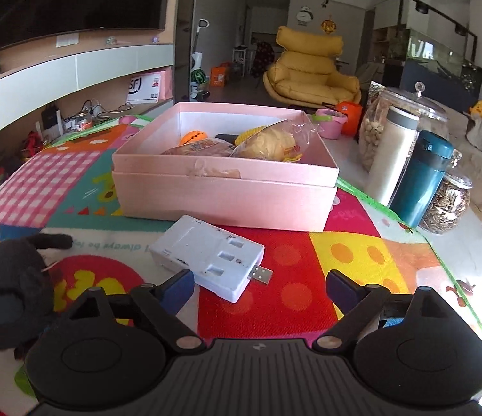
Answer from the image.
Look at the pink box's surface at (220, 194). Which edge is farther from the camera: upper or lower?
the lower edge
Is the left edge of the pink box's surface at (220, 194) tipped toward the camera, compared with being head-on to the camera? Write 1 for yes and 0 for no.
0
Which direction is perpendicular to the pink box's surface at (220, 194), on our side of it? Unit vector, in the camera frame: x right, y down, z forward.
x=-0.07, y=0.56, z=-0.82
